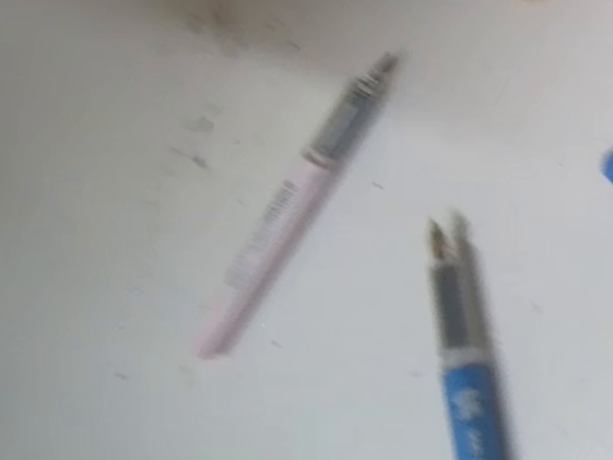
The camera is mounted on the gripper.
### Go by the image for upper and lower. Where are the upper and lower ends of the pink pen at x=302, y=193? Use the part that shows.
x=391, y=51 and x=200, y=357

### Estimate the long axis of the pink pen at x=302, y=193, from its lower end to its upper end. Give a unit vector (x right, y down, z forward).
[0.43, -0.81, -0.39]

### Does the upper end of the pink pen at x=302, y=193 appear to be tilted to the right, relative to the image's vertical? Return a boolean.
True

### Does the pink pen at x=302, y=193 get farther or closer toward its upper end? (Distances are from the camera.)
Closer.

